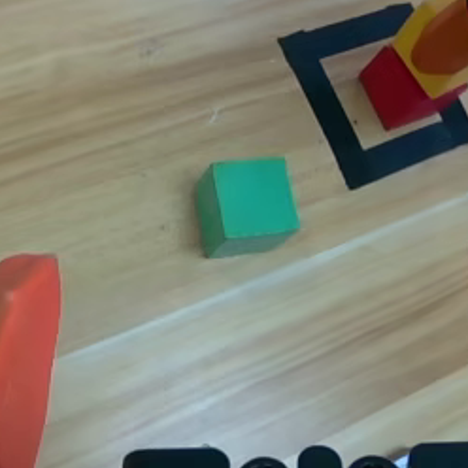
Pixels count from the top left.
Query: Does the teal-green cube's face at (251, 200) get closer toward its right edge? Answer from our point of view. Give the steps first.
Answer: Normal (right, down, forward): (0.27, -0.28, -0.92)
Result: No
